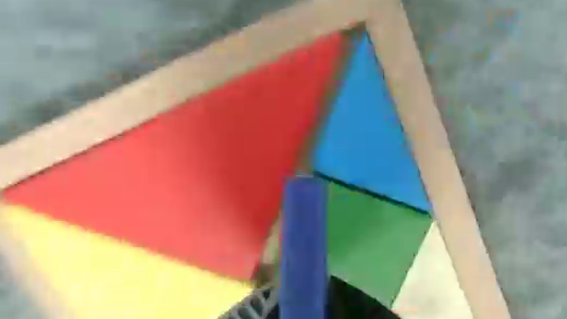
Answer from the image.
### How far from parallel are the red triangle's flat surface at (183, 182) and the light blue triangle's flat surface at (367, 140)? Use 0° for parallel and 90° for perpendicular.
2 deg

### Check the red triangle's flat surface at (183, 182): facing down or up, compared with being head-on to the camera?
Down

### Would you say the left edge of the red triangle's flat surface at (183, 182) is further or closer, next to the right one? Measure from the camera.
Further

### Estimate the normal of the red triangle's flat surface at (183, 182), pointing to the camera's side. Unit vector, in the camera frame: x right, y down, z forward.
[-0.15, 0.27, -0.95]

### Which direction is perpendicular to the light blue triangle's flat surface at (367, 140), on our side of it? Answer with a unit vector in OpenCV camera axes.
[-0.11, 0.26, -0.96]

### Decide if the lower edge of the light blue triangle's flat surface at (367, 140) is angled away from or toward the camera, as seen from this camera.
Away from the camera

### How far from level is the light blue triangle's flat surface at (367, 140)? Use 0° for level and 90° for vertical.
3 deg

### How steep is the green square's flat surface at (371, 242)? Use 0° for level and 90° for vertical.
2 deg

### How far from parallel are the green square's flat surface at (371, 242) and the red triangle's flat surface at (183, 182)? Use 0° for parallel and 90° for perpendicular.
2 deg

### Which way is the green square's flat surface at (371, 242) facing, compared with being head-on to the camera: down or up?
Down

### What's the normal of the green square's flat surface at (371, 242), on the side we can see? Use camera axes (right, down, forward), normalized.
[-0.11, 0.25, -0.96]

